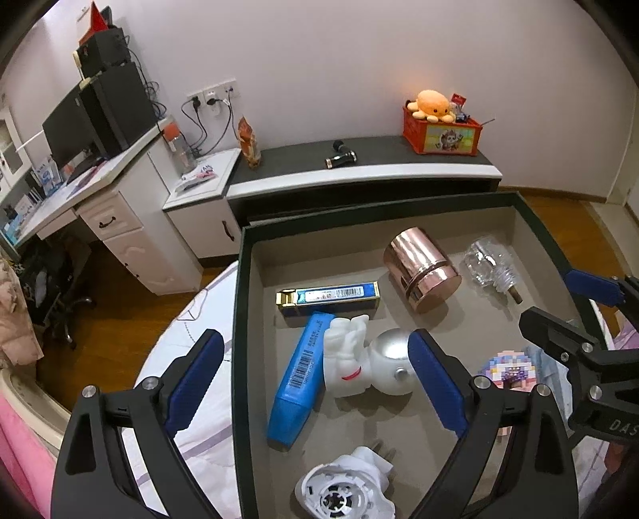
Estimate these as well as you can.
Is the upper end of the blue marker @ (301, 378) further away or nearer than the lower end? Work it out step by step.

Ends: upper (320, 311); lower (281, 445)
Axis, lower to upper (right, down, forward): [0.24, -0.78, 0.58]
Result: Further away.

